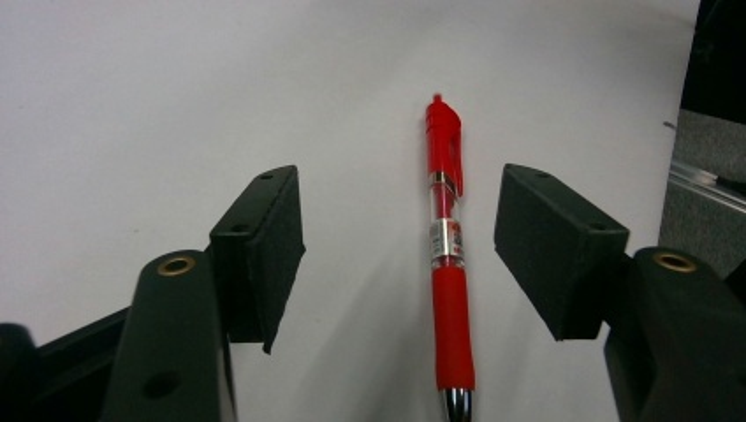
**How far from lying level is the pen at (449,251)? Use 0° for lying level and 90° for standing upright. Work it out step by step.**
Ends: upper (441,95); lower (456,421)
Axis, lower to upper (right, down, forward): [0.07, -0.83, 0.56]
Up: [0.05, -0.56, -0.83]
Result: 0°

